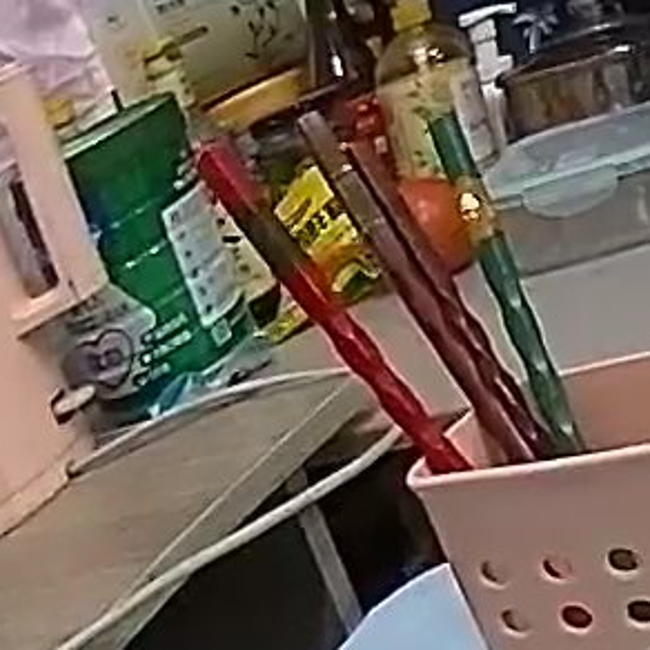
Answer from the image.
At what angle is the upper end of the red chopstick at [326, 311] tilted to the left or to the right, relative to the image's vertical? Left by 38°.
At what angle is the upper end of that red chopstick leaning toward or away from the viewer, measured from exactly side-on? Away by 1°.
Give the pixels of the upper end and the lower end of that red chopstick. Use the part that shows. [200, 143] and [458, 479]
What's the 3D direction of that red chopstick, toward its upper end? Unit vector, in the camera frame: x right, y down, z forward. [-0.64, -0.77, 0.01]
